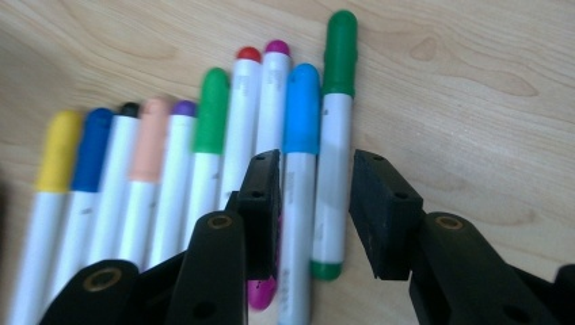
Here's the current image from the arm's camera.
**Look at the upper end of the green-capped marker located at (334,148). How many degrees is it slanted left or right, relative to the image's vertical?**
4 deg right.

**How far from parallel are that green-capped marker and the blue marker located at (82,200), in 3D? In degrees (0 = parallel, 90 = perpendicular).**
5 deg.

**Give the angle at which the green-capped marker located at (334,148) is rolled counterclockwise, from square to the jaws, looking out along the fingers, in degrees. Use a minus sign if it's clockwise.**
-5

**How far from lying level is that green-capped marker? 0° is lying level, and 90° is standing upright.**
2 deg.

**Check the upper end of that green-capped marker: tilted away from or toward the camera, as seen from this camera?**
Away.

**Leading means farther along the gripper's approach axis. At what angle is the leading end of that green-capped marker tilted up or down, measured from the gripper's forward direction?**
66 deg up.

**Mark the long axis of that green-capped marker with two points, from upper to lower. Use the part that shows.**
(343,11) and (326,280)

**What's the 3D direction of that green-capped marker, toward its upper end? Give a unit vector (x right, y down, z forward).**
x=0.08, y=-0.99, z=0.10

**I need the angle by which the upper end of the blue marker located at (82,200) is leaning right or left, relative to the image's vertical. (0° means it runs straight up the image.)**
12 deg right.

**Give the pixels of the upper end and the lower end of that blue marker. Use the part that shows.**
(102,107) and (58,304)

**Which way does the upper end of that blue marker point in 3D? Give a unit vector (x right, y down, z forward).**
x=0.16, y=-0.98, z=0.08

